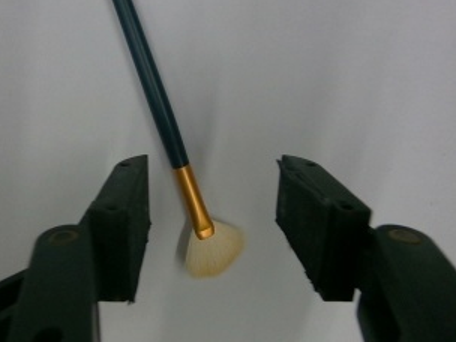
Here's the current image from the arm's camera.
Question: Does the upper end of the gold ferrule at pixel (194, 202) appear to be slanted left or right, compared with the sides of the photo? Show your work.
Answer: Ends: upper (181, 167); lower (206, 237)
Result: Left

